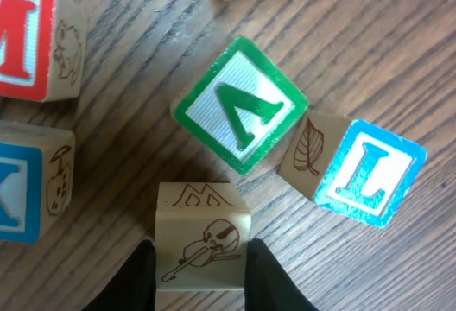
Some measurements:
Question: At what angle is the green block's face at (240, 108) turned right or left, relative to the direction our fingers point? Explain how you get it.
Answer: Normal (right, down, forward): x=0.20, y=0.25, z=-0.95
Fingers: x=-0.10, y=-0.44, z=0.89
Result: Right by 5°

